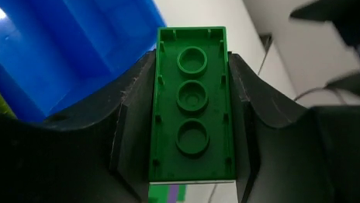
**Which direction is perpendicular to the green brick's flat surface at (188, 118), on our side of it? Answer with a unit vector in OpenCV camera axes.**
x=-0.12, y=-0.37, z=-0.92

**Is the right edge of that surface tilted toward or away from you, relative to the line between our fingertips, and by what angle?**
2° toward me

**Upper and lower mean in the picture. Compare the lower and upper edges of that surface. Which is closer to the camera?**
the lower edge

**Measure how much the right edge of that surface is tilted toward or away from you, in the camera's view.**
6° toward me

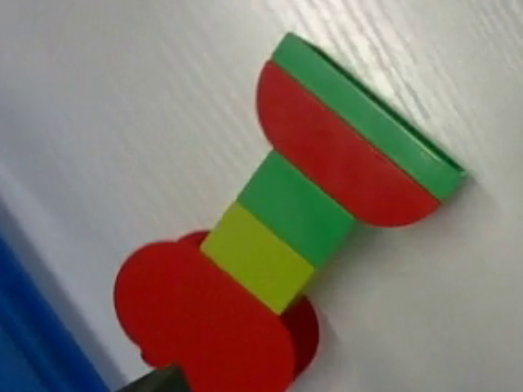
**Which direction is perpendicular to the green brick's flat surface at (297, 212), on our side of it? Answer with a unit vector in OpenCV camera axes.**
x=-0.31, y=0.08, z=-0.95

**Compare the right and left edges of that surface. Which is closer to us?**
the right edge

